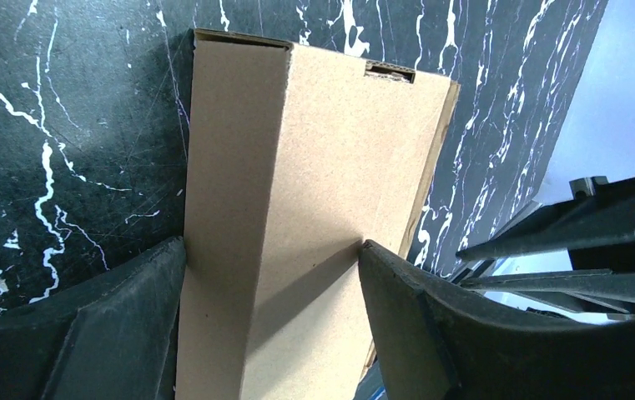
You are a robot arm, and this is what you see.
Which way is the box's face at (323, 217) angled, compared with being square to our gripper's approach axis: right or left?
Right

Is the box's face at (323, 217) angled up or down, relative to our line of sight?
Down

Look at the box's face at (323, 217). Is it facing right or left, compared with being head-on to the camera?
Right

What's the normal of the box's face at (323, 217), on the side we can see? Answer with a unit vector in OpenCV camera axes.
(0.72, 0.35, -0.60)

